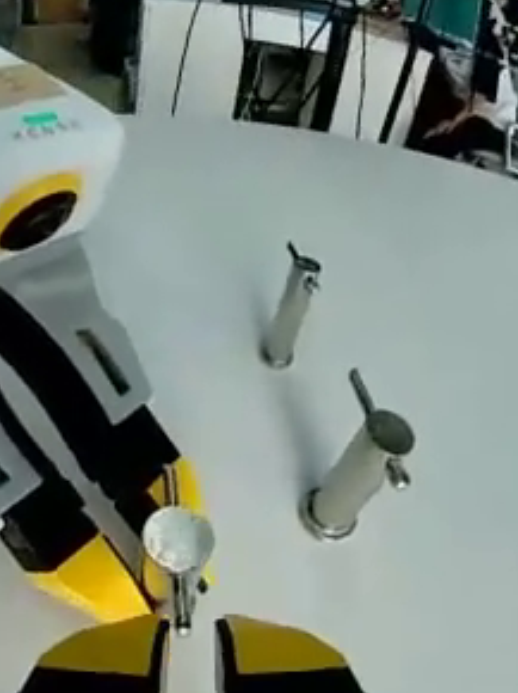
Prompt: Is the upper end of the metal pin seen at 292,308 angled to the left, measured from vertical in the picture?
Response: no

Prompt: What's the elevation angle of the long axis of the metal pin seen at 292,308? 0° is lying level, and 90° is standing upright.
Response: 89 degrees

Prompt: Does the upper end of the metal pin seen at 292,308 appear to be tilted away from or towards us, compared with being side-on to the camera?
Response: towards

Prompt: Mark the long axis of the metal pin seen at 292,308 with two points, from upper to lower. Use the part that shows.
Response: 313,250 and 270,366

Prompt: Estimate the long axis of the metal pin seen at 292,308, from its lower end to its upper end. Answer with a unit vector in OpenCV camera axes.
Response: (0.24, -0.69, -0.68)

